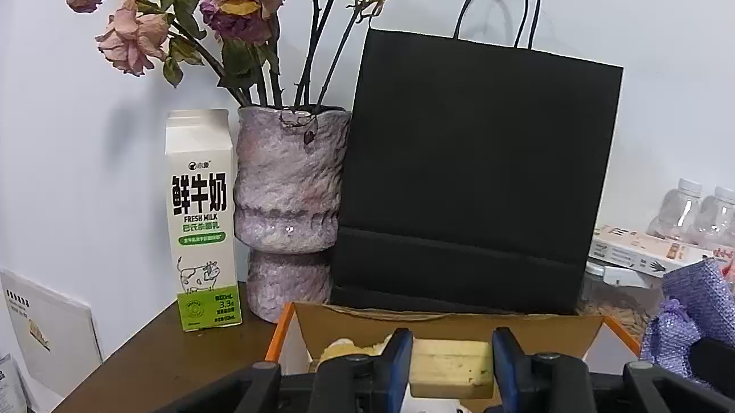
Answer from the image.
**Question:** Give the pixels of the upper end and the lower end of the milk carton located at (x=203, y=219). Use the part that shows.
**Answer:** (x=203, y=109) and (x=213, y=327)

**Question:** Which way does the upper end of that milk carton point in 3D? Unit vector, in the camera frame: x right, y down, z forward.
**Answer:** [0.06, -0.97, -0.22]

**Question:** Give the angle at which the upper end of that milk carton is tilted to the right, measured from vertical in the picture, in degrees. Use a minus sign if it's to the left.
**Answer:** -3

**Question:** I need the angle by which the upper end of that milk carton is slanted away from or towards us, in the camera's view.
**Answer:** towards us by 15°

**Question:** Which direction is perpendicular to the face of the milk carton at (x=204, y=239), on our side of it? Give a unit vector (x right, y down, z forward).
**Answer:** [0.43, 0.25, -0.87]

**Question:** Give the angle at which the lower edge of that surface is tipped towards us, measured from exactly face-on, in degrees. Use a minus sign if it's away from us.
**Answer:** -18

